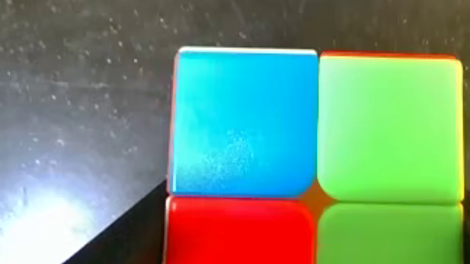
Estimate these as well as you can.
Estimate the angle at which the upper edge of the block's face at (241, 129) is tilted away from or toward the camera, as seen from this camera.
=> Away by 1°.
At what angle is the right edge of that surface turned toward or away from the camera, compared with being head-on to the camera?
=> Toward by 6°.
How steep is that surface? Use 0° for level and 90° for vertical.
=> 7°.
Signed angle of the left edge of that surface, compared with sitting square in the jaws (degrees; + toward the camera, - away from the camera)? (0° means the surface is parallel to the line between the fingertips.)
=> 3
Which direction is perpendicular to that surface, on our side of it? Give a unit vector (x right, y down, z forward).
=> [-0.11, -0.01, -0.99]
